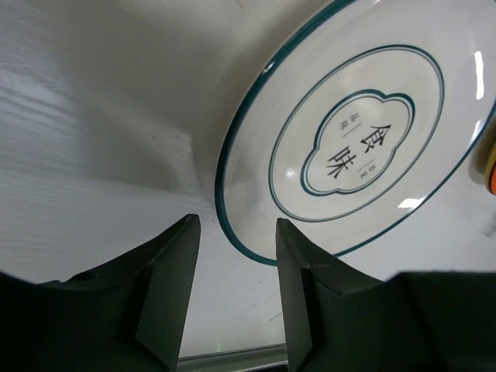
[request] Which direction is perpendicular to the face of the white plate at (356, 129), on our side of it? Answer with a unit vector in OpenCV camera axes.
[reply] (0.37, 0.60, -0.70)
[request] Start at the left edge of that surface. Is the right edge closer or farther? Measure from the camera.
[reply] farther
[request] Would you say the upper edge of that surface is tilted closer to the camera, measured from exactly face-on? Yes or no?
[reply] yes
